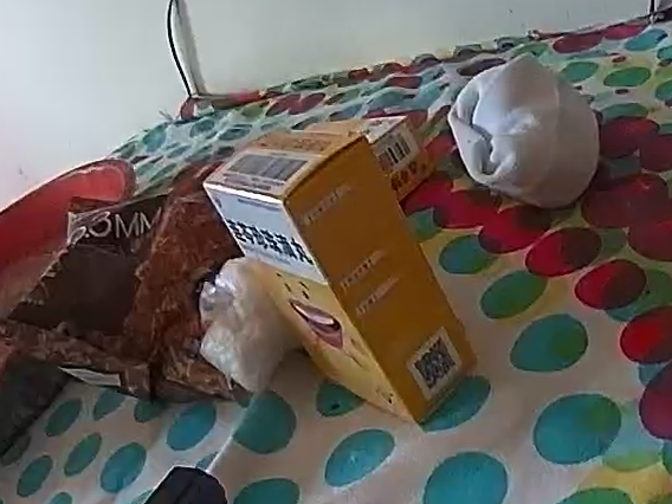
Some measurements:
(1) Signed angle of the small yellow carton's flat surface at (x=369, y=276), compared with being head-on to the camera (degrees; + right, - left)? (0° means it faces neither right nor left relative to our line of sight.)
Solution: 33
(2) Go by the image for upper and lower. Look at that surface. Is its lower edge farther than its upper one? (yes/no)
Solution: Yes
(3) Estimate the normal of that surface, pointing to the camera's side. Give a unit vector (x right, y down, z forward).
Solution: (0.49, 0.20, -0.85)
